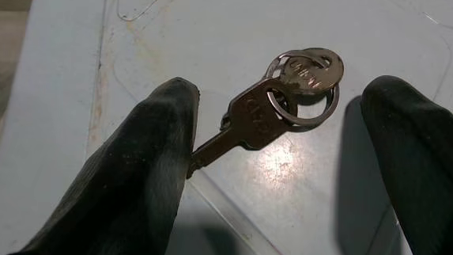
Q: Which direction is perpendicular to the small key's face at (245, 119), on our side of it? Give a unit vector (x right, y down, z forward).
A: x=0.03, y=-0.06, z=-1.00
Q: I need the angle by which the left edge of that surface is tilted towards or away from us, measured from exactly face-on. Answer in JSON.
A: {"direction": "towards", "degrees": 5}
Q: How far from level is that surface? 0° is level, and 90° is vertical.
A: 12°
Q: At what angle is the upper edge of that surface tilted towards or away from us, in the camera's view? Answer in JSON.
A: {"direction": "away", "degrees": 5}
